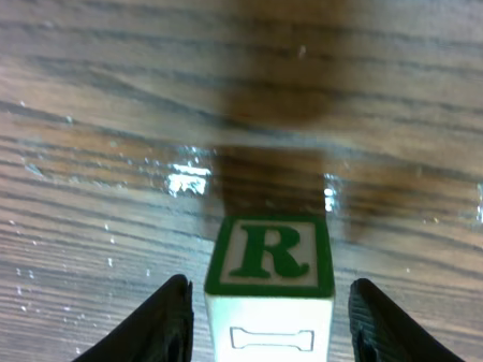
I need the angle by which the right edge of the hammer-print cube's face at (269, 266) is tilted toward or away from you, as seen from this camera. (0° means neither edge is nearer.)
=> 3 degrees toward
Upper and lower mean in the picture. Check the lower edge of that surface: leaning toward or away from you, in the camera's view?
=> Toward
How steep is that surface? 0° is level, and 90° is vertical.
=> 88 degrees
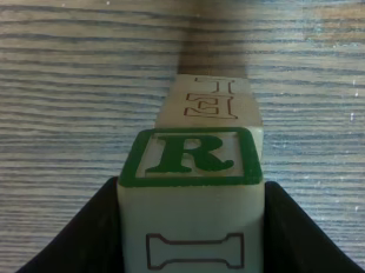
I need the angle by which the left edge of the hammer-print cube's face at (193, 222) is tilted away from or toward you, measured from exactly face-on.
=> 2 degrees away
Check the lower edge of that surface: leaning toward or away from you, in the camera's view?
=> Away
